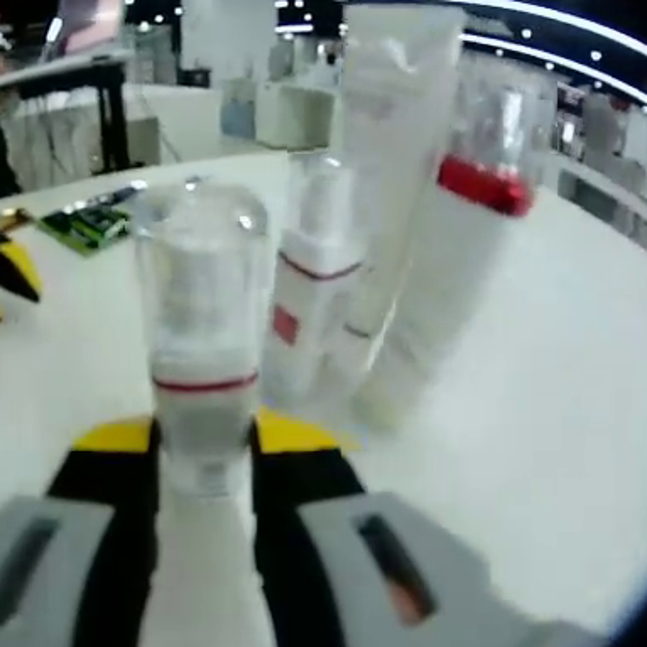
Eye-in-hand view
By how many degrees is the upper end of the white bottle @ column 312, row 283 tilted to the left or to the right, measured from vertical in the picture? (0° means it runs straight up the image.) to the right by 13 degrees
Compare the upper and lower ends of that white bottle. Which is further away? the lower end
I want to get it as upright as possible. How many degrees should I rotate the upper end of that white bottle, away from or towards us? turn it towards us by 5 degrees
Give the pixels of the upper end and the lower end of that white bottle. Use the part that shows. column 336, row 158 and column 279, row 405
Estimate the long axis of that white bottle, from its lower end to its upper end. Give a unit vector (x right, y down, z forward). x=0.23, y=-0.79, z=-0.56
